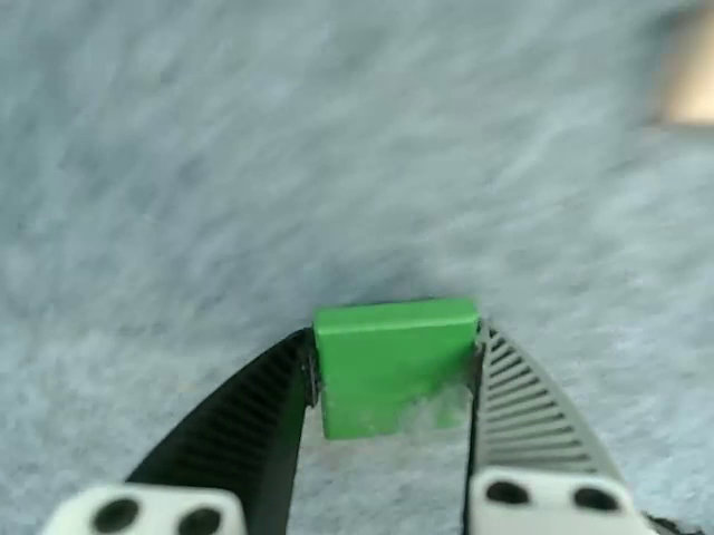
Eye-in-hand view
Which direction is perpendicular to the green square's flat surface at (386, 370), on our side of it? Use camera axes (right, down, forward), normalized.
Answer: [0.06, 0.56, -0.83]
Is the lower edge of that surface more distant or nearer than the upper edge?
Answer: More distant.
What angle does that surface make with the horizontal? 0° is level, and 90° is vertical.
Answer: 4 deg.
